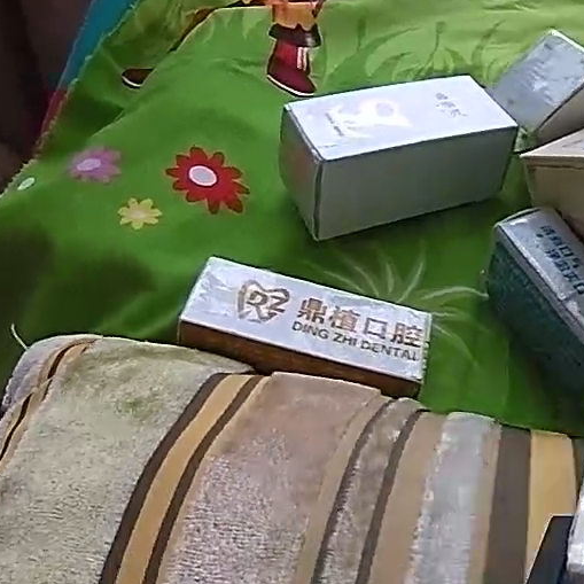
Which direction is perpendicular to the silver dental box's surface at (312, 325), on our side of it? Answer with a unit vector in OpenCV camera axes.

x=0.10, y=-0.68, z=-0.72

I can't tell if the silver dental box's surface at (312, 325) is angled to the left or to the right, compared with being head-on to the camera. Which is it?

to the right

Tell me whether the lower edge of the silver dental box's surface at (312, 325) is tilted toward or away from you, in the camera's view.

toward me

